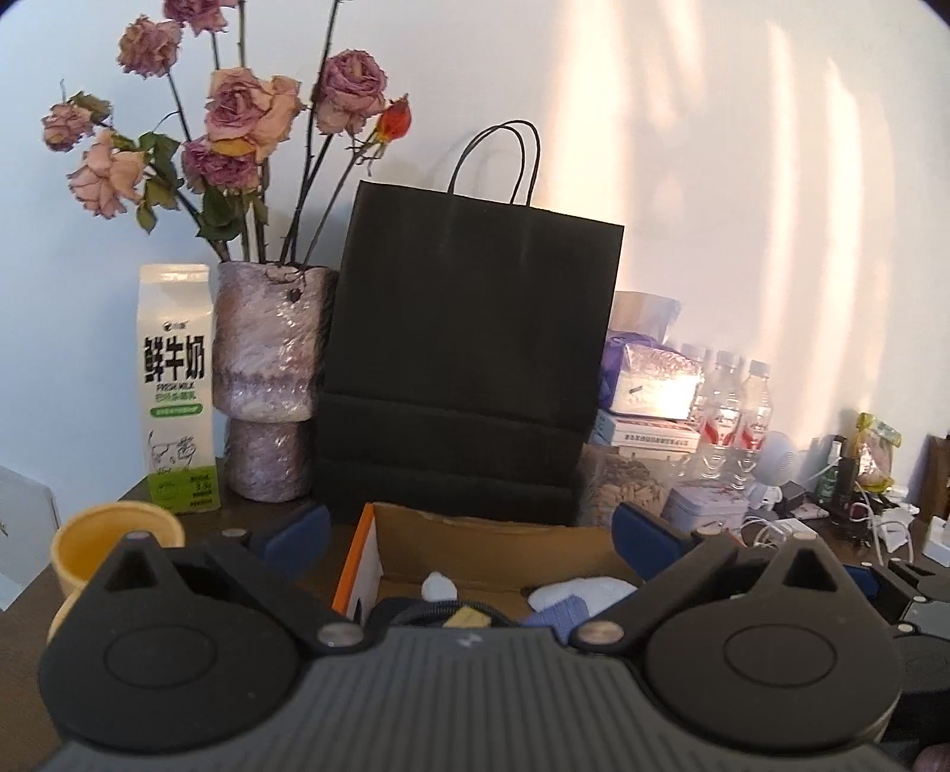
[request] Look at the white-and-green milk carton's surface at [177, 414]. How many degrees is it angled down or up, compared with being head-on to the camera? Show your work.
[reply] Normal (right, down, forward): x=0.67, y=0.25, z=-0.70
Result: 18° down
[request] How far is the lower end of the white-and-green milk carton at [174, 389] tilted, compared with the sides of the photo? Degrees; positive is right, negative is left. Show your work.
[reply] Ends: lower [186, 514]; upper [177, 263]
Result: 2
